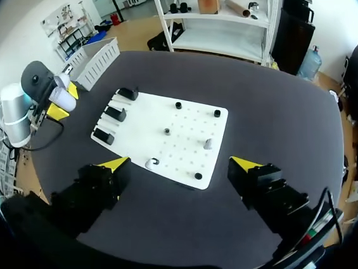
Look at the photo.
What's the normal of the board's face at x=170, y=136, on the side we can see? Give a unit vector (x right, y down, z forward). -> [-0.19, -0.37, -0.91]
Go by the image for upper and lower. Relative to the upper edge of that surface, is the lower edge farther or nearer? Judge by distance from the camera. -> Nearer.
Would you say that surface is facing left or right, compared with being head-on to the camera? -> Left.
